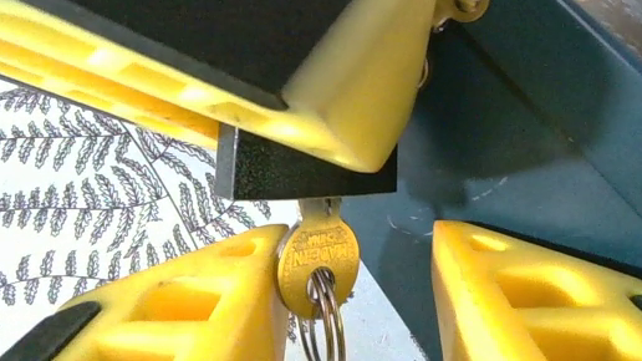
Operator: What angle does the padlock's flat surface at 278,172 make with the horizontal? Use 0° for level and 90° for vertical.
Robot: 43 degrees
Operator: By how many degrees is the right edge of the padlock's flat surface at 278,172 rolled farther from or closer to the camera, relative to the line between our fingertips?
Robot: farther from the camera by 32 degrees
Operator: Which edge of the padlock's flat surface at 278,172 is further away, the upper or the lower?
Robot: the lower edge
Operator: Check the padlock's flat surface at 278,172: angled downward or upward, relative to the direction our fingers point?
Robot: upward
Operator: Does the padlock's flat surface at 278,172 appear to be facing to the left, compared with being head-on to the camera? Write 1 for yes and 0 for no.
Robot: 0
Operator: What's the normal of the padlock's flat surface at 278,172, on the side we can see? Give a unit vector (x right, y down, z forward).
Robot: [0.47, 0.29, -0.83]
